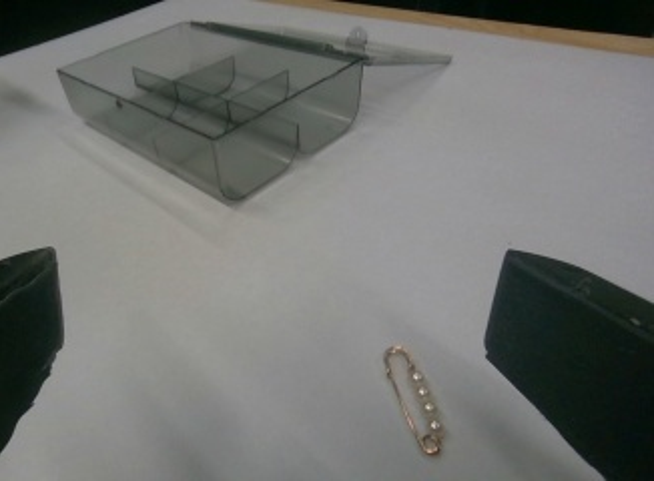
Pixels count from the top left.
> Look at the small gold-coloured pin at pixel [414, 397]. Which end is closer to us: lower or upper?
The lower end.
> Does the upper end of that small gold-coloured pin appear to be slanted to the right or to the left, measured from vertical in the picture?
To the left.
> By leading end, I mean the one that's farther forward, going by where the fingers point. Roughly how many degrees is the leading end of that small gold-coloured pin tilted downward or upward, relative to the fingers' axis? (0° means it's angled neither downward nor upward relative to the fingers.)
23° upward.
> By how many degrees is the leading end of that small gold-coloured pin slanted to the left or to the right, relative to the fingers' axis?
5° to the left.
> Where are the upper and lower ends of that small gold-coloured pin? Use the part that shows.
[392, 347] and [438, 453]
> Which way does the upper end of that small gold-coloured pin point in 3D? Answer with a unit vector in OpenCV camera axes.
[-0.25, -0.66, 0.71]
